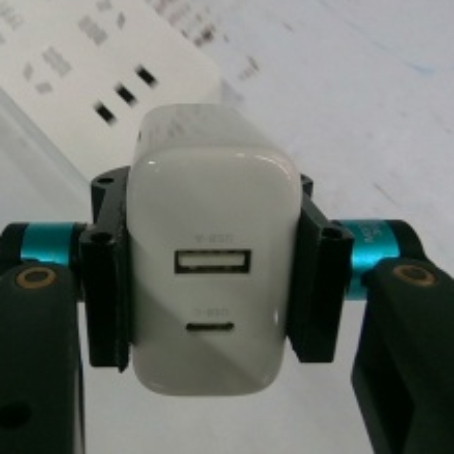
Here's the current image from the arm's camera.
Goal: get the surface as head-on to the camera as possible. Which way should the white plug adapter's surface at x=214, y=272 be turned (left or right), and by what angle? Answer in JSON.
{"turn": "left", "degrees": 7}
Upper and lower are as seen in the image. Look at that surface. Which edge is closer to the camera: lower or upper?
The upper edge.
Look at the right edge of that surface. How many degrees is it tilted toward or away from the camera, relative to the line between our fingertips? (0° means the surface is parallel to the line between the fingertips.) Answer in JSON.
{"direction": "toward", "degrees": 1}
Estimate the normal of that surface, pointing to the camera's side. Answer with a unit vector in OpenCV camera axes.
(0.14, 0.32, -0.94)
